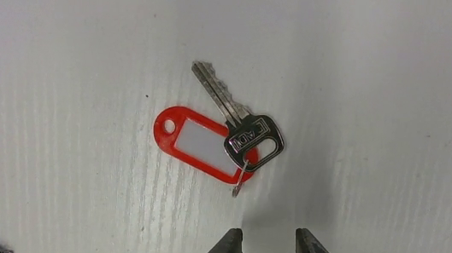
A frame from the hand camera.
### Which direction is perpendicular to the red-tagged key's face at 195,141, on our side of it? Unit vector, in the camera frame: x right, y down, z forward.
x=-0.15, y=0.01, z=-0.99

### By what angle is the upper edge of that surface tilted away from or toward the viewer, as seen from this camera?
4 degrees toward

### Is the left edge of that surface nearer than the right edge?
No

